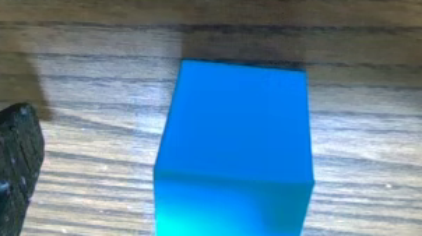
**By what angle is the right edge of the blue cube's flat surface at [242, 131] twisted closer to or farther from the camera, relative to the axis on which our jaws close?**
farther by 5°

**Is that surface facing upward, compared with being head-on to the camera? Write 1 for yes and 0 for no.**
1

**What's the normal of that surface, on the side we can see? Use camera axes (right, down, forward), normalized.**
[0.04, -0.63, -0.77]

